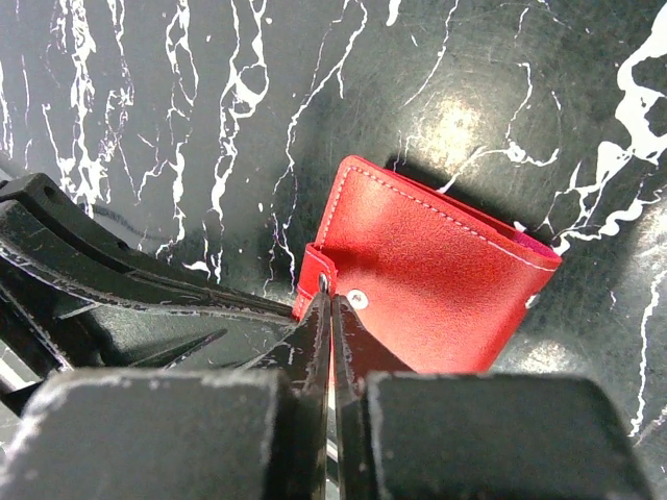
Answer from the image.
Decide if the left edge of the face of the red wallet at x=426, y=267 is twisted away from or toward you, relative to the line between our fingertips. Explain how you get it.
Normal (right, down, forward): (-0.54, 0.28, -0.79)
Line between the fingertips: (1.00, -0.01, -0.01)
Result: away

